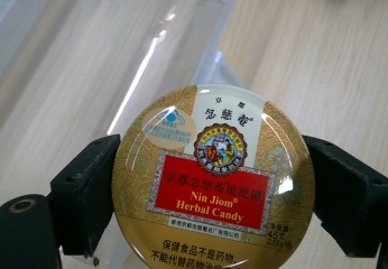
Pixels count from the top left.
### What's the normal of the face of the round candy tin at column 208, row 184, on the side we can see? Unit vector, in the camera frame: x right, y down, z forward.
[0.01, -0.10, -1.00]

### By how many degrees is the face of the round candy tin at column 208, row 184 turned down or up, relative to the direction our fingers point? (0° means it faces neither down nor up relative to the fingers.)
23 deg up

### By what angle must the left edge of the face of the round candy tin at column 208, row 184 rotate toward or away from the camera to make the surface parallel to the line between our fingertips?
turn it 1 deg toward the camera

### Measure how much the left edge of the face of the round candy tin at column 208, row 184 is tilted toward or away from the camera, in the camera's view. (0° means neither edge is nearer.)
4 deg toward

